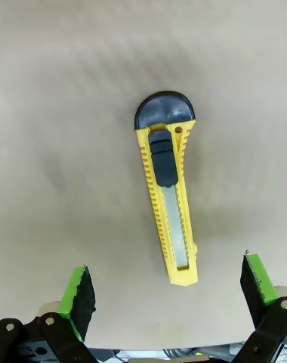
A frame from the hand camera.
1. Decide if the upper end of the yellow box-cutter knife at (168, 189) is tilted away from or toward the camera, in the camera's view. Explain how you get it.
Ends: upper (153, 92); lower (182, 286)
Axis, lower to upper (right, down, forward): x=-0.17, y=-0.91, z=-0.37
Result: toward the camera
